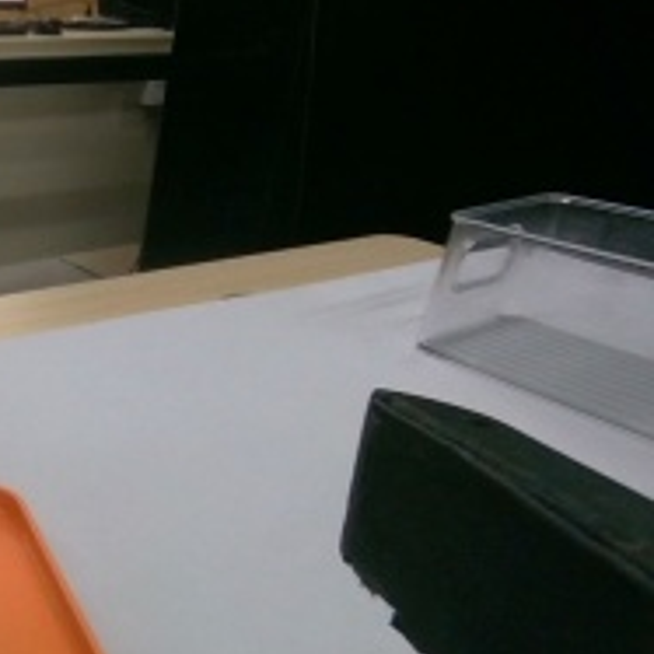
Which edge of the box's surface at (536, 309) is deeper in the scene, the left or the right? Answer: Left.
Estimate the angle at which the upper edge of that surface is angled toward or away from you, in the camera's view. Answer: 14° toward.
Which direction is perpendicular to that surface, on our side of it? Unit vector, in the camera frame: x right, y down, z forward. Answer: (-0.60, 0.22, -0.77)
